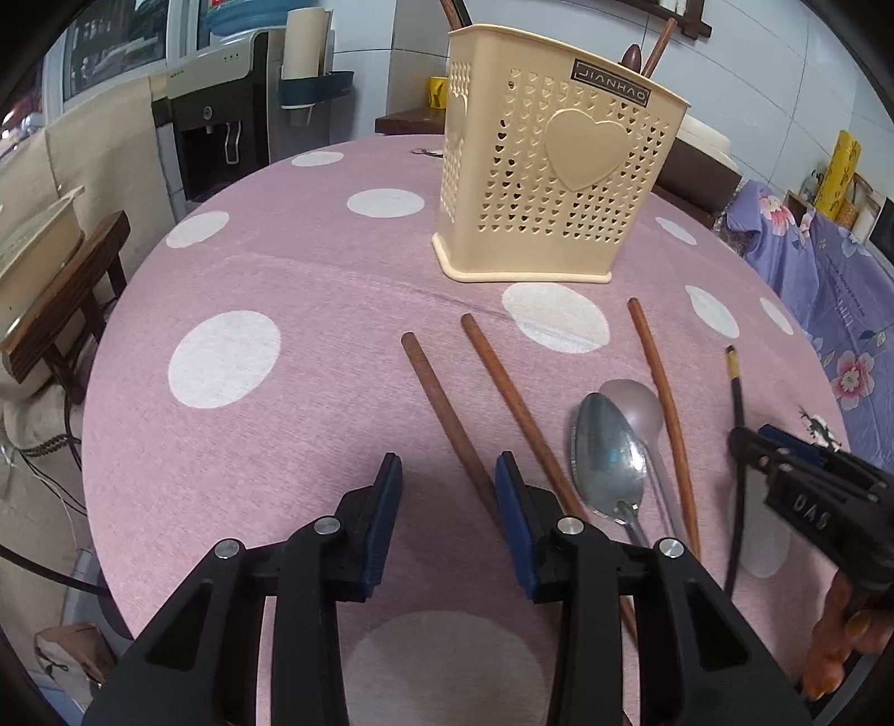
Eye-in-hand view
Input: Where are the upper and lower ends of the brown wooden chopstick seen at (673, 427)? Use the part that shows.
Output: (631, 298) and (694, 560)
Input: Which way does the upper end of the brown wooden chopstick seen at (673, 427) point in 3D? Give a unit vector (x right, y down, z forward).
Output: (0.12, -0.76, 0.64)
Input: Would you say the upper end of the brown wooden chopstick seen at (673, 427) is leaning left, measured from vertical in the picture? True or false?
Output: true
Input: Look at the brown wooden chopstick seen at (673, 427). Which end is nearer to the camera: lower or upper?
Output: the lower end
